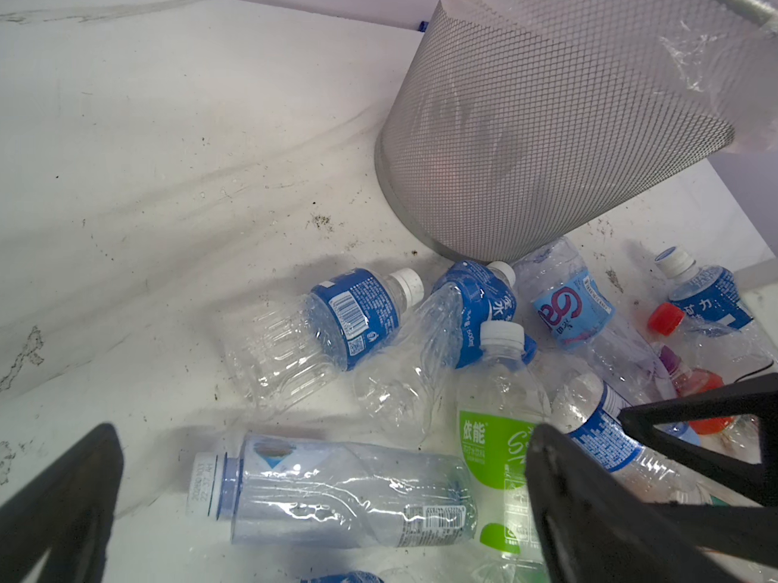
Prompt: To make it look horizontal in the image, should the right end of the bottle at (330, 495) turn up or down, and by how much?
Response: Turn it up by 3 deg

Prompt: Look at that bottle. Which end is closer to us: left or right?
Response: Left

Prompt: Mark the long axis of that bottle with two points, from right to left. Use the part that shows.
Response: (474, 501) and (189, 489)

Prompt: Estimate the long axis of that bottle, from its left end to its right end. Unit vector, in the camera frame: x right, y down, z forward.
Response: x=0.92, y=0.13, z=0.37

